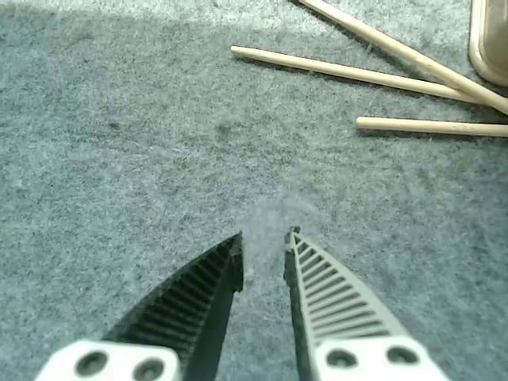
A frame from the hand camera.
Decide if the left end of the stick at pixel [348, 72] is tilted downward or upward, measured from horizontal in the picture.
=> up
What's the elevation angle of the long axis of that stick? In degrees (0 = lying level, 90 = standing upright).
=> 0 deg
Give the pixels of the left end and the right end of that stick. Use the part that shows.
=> [230, 49] and [481, 99]
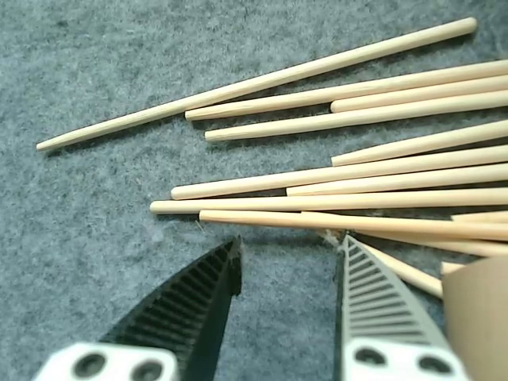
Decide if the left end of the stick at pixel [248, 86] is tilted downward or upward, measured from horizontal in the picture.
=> down
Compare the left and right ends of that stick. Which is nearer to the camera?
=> right
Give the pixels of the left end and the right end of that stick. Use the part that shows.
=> [36, 146] and [476, 22]
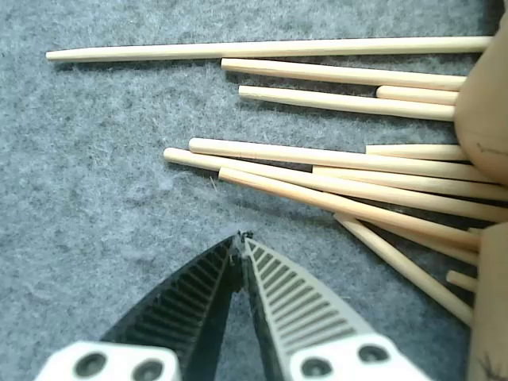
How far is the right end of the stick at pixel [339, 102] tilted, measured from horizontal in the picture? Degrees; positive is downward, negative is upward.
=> 7
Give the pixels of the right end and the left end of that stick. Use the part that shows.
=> [453, 115] and [238, 90]
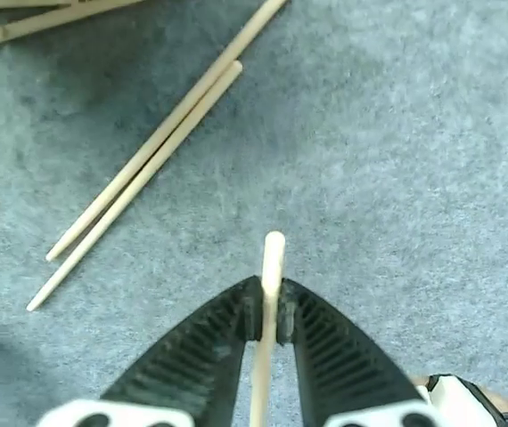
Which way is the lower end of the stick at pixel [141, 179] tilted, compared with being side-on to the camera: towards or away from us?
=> away
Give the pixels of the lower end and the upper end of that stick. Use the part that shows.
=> [29, 311] and [240, 63]
